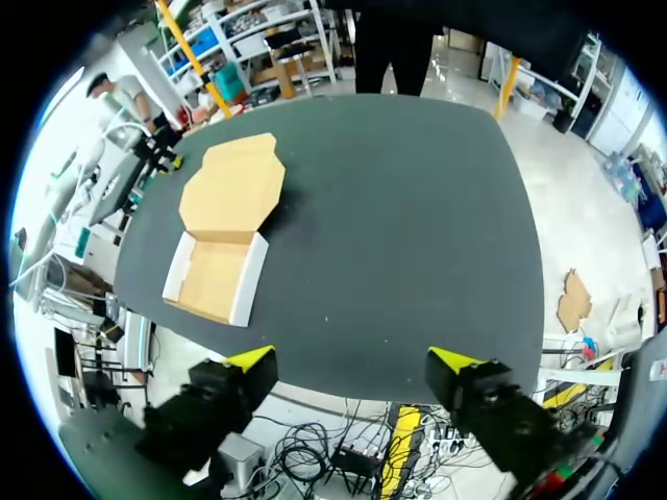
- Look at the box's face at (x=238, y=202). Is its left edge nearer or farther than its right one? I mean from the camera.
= farther
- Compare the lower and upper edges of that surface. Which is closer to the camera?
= lower
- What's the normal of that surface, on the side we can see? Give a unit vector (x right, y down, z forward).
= [-0.25, -0.10, -0.96]
